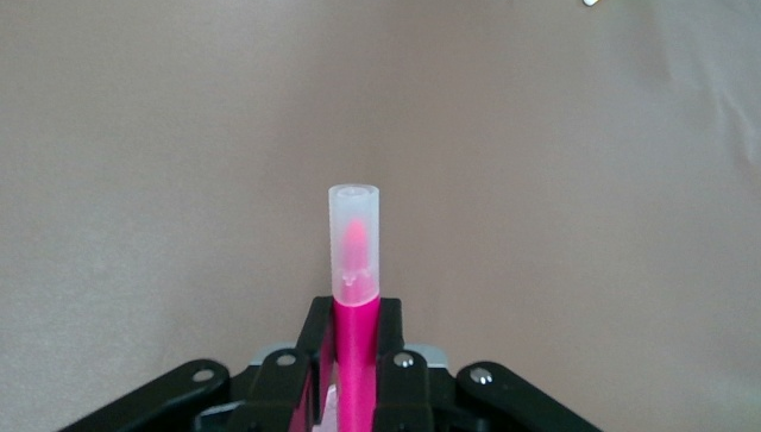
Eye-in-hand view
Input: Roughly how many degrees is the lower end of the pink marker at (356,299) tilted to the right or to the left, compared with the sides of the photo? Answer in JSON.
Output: {"direction": "right", "degrees": 1}
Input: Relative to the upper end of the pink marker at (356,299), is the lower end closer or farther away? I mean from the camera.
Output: farther away
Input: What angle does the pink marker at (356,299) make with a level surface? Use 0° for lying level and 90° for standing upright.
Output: 32 degrees
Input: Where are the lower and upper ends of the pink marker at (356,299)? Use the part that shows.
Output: (357,431) and (355,184)
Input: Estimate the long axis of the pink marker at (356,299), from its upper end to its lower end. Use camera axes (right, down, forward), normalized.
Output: x=0.00, y=0.97, z=0.22
